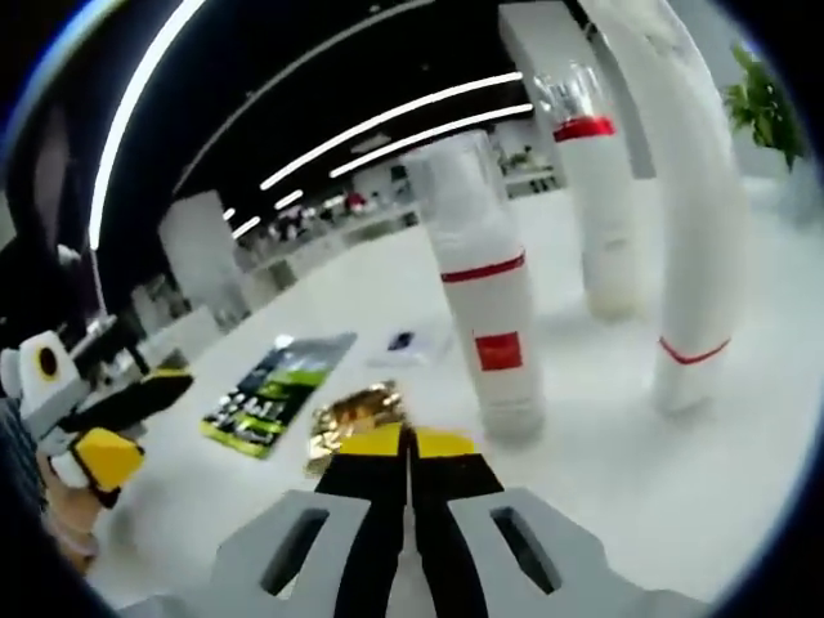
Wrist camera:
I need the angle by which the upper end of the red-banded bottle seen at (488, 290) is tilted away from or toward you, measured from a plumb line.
5° away
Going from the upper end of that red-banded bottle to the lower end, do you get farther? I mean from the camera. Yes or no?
yes
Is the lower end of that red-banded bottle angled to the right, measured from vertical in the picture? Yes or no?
yes
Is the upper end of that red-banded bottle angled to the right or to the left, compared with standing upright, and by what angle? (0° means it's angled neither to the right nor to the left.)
2° left
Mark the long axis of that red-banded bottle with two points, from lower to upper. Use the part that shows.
(521, 442) and (437, 142)
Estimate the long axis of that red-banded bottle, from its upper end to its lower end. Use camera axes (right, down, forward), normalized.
x=0.34, y=0.89, z=0.30
